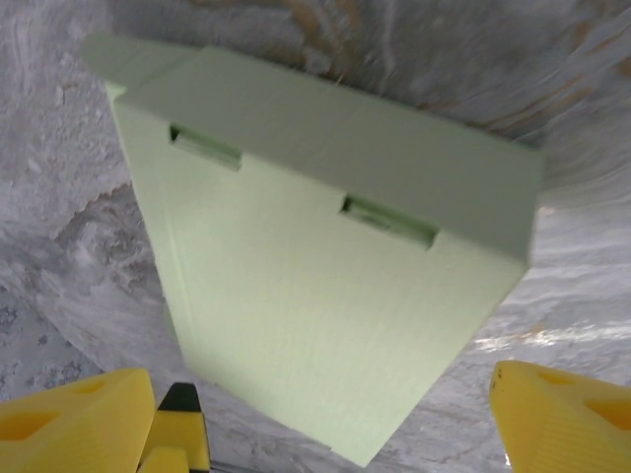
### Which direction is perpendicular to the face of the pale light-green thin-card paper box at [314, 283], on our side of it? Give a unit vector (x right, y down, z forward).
(-0.44, 0.61, -0.66)

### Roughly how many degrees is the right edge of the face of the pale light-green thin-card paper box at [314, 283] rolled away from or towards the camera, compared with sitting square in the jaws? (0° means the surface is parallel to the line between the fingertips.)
towards the camera by 26 degrees

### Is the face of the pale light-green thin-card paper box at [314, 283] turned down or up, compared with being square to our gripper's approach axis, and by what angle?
down by 17 degrees

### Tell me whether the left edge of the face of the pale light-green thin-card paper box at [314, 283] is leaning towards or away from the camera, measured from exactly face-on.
away from the camera

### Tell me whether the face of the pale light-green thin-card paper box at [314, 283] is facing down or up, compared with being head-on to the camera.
down

